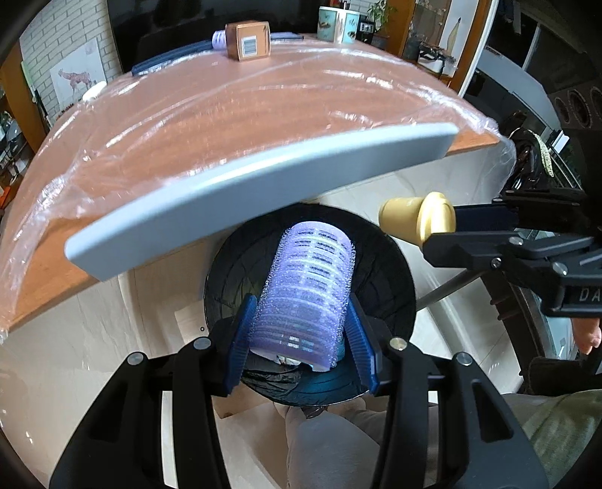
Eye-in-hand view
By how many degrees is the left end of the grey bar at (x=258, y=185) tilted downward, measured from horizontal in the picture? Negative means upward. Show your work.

Ends: left (x=72, y=273); right (x=459, y=135)
Result: 19

